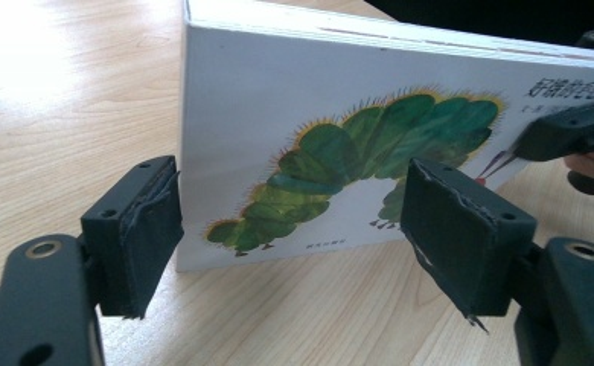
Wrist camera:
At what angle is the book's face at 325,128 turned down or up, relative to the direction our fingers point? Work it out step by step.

Normal (right, down, forward): [0.32, 0.78, -0.54]
Fingers: [-0.07, -0.30, 0.95]
Result: 37 degrees down

